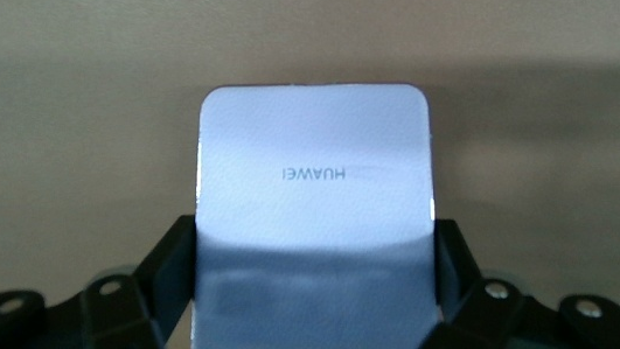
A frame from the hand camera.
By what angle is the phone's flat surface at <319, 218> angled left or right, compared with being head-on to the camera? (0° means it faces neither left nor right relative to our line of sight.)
5 deg left
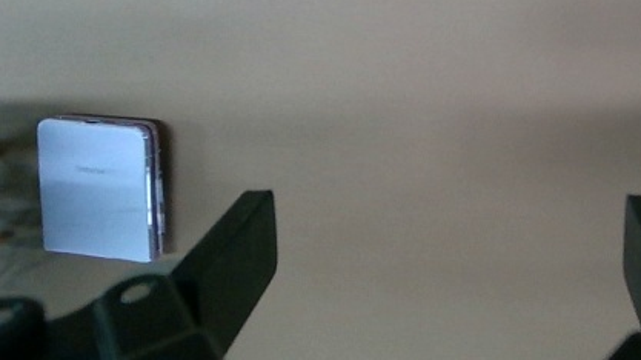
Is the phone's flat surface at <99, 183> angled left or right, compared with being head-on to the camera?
Left
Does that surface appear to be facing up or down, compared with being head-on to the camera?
Down
